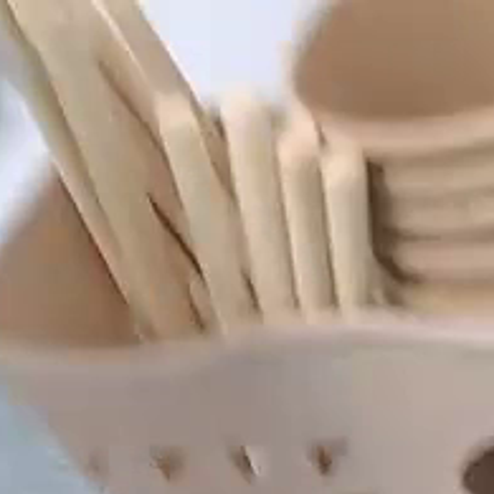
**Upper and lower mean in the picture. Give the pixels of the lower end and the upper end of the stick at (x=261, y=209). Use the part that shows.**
(x=279, y=320) and (x=243, y=92)

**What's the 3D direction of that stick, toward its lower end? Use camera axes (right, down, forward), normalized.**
[0.11, 0.82, 0.56]

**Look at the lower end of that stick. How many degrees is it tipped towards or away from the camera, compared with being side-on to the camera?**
33 deg away from the camera

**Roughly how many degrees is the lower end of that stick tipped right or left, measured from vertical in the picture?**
9 deg right

